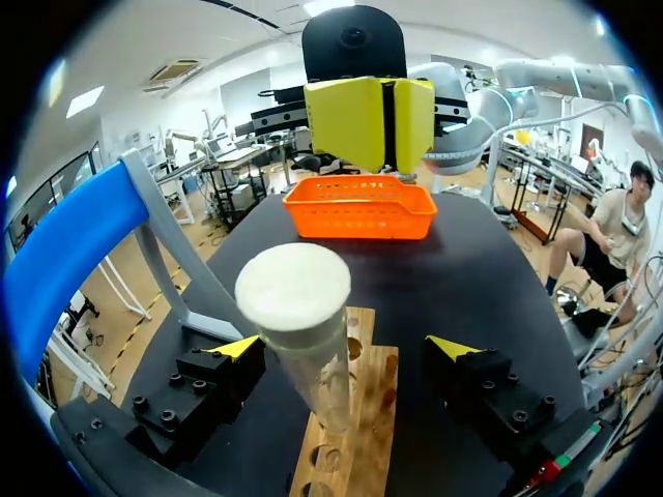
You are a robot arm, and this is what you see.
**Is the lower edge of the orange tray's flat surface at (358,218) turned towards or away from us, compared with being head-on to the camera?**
away

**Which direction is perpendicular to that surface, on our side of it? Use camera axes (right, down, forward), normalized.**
x=-0.16, y=0.72, z=-0.67

